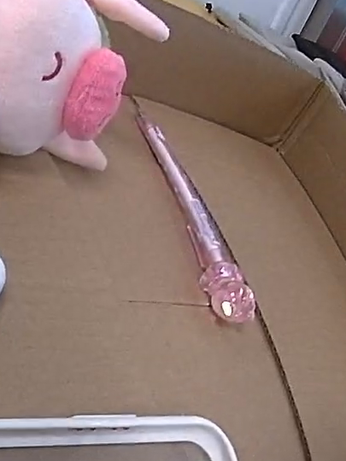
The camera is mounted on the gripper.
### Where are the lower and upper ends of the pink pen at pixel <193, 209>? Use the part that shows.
<240, 324> and <132, 101>

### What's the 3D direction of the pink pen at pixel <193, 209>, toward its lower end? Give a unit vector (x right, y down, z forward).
x=0.28, y=0.70, z=-0.66

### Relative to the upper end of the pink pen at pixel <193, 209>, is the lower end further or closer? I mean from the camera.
closer

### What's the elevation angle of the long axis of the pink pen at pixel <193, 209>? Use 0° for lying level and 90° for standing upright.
3 deg

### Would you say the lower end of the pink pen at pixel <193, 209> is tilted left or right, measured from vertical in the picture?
right

